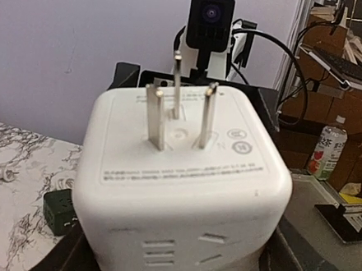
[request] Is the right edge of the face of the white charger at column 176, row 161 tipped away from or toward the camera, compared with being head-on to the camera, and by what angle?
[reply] 1 degree away
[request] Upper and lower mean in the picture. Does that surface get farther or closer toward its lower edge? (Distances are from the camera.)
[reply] closer
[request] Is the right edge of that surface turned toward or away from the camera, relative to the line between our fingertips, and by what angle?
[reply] 3 degrees away
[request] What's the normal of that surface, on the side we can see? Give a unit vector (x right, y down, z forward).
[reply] [0.03, -0.72, -0.69]
